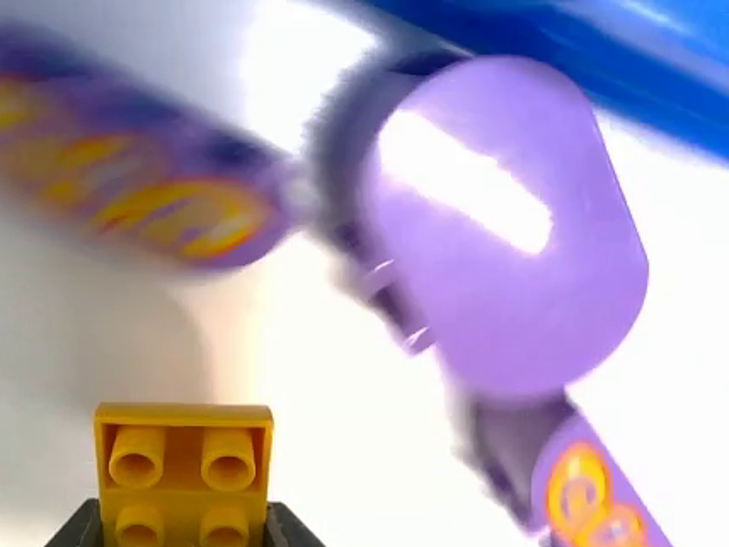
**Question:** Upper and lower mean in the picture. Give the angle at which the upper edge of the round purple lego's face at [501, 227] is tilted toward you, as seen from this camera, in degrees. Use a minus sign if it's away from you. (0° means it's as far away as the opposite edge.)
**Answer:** 15

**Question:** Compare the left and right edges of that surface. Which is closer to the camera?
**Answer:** the left edge

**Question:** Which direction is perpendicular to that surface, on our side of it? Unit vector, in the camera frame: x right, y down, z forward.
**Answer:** x=0.20, y=0.29, z=-0.94

